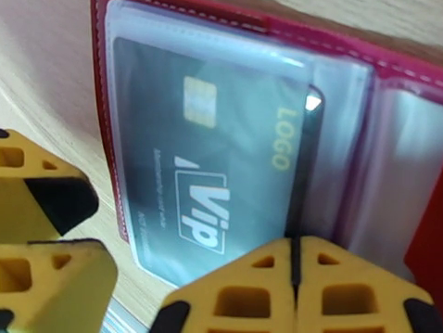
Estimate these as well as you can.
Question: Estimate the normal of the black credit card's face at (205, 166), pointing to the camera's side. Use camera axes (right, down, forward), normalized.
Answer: (-0.52, 0.48, -0.71)

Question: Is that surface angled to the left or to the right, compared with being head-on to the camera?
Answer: Left.

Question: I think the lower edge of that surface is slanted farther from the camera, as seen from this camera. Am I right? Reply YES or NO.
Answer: YES

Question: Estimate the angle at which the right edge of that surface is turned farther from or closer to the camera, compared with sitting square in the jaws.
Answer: Closer by 22 degrees.

